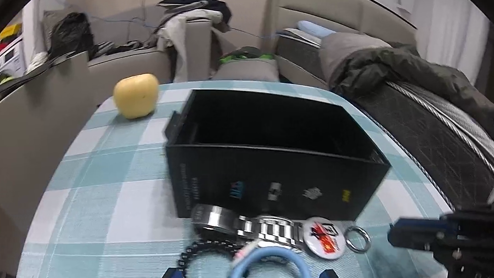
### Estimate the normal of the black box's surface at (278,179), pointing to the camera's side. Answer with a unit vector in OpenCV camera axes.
x=0.08, y=0.50, z=-0.86

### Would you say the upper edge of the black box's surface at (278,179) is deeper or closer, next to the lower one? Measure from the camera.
closer

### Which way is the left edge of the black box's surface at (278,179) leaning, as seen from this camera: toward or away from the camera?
toward

